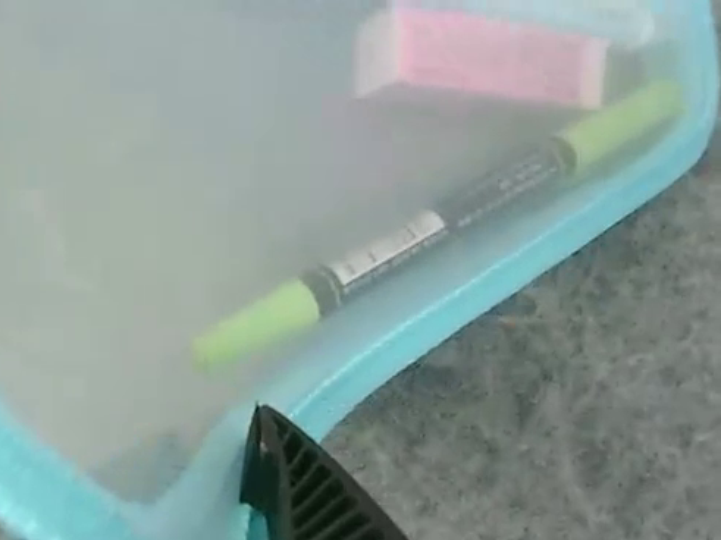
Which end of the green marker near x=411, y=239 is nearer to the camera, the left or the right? Left.
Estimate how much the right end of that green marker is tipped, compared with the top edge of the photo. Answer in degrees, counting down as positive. -29
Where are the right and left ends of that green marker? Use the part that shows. x=680, y=87 and x=195, y=361
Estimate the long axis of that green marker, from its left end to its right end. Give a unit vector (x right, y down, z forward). [0.84, -0.47, 0.28]
